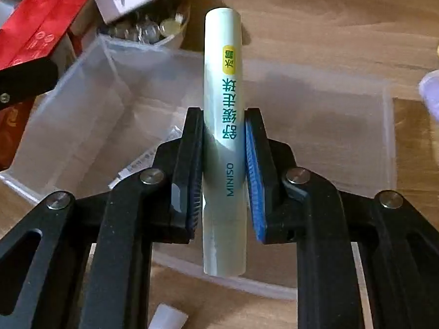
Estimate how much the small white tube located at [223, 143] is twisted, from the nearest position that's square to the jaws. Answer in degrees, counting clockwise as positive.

-1

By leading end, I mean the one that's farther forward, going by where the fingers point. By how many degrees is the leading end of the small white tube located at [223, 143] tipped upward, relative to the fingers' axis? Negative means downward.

54

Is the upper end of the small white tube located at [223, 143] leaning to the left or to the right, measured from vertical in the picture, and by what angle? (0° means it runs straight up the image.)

to the left by 1°

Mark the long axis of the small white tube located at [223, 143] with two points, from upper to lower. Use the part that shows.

[221, 8] and [225, 276]

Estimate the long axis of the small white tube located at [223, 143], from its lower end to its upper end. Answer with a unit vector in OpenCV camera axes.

x=-0.01, y=-1.00, z=-0.04

